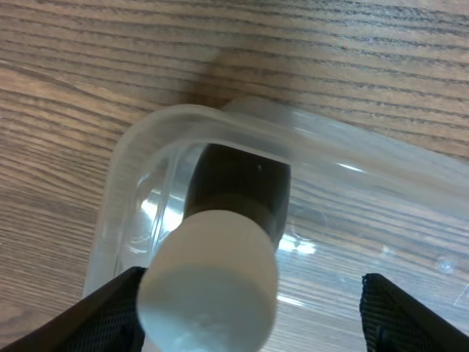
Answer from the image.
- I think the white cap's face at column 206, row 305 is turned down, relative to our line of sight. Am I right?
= Yes.
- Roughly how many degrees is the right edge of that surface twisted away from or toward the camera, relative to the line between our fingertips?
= 2 degrees toward the camera.
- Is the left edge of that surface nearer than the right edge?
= No.
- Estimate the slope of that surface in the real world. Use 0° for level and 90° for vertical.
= 8 degrees.
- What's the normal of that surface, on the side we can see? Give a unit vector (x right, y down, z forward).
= [-0.09, 0.23, -0.97]
